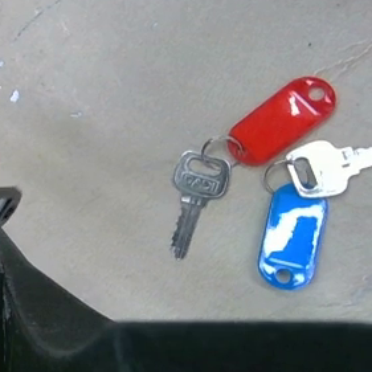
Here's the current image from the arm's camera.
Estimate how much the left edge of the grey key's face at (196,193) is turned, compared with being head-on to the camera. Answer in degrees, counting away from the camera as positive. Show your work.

Normal (right, down, forward): [-0.11, 0.06, -0.99]
Result: 5

